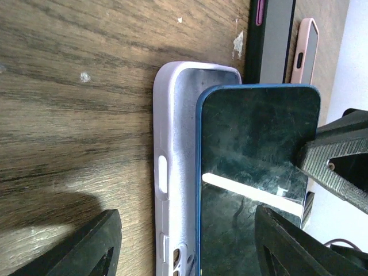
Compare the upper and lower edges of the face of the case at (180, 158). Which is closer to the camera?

The upper edge.

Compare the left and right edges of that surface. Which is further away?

The right edge.

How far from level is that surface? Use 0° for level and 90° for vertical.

5 deg.

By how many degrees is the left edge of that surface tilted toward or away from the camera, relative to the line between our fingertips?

56 deg toward the camera.

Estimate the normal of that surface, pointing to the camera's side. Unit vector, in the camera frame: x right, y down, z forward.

[0.82, 0.15, -0.55]

